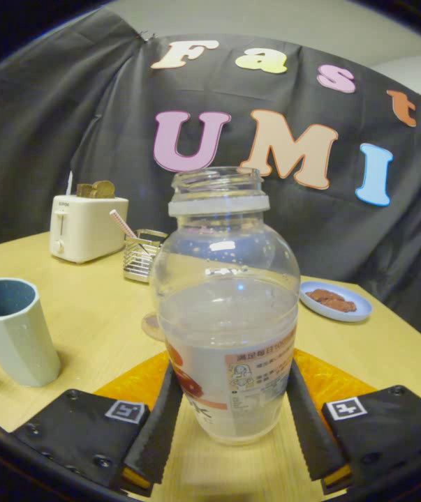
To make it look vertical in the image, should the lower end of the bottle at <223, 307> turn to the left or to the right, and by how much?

Turn it 5° left.

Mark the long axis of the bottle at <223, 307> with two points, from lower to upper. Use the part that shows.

<239, 443> and <214, 167>

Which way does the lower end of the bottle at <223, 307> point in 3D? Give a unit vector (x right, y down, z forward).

(0.06, 1.00, 0.00)

